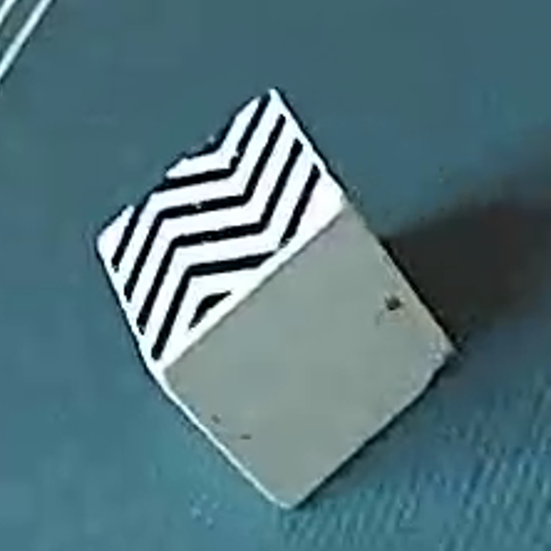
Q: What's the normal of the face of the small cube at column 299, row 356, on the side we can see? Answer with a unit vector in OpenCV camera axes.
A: x=0.31, y=0.51, z=-0.80
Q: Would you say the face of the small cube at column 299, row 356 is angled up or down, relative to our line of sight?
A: down
